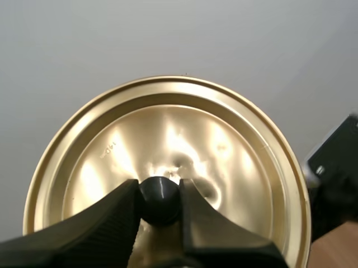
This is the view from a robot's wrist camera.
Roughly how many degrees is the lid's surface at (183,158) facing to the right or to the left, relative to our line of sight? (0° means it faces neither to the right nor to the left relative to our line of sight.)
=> 2 degrees left.
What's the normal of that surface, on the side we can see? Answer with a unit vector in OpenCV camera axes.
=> x=-0.05, y=-0.25, z=-0.97
